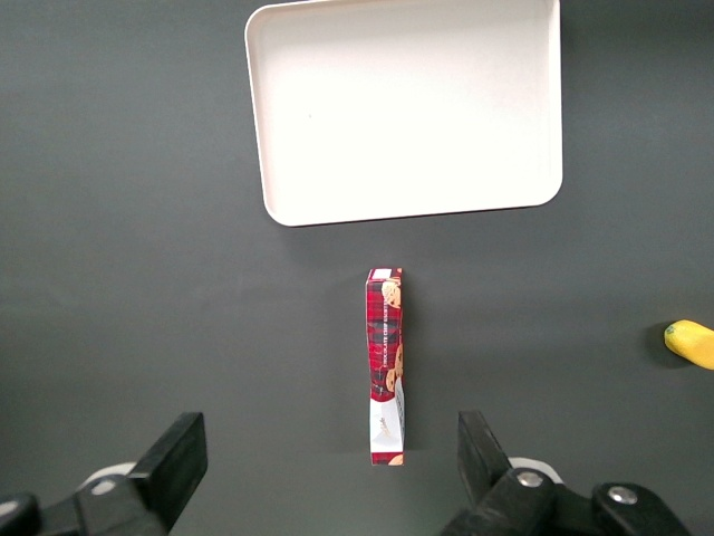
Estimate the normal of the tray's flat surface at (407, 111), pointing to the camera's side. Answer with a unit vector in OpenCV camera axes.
[-0.04, 0.16, -0.99]
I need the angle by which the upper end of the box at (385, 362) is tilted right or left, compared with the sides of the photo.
left by 3°
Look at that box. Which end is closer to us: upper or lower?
the upper end
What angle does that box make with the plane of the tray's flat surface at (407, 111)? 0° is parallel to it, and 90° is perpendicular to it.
3°
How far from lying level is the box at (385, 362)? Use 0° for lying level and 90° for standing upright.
4°
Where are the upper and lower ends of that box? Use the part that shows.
(381, 268) and (390, 465)
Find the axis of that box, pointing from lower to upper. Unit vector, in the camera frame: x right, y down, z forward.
[-0.06, -0.98, -0.21]
